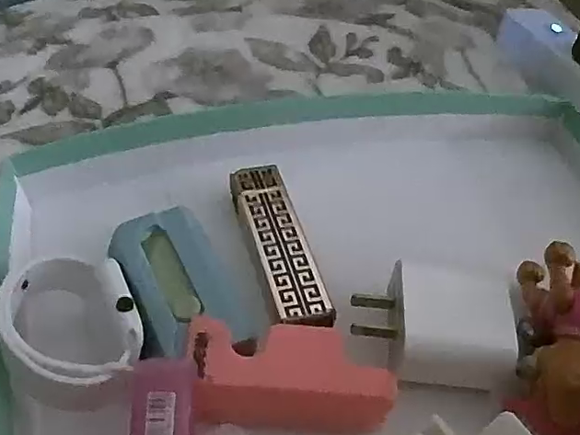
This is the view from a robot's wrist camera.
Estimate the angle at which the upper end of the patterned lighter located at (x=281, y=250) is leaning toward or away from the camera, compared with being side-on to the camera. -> Away by 38°
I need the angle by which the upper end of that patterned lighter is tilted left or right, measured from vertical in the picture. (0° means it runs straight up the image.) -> Left by 21°
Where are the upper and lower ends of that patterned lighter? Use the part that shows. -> (x=248, y=165) and (x=313, y=335)
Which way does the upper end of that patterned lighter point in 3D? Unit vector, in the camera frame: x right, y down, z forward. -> [-0.29, -0.71, 0.64]
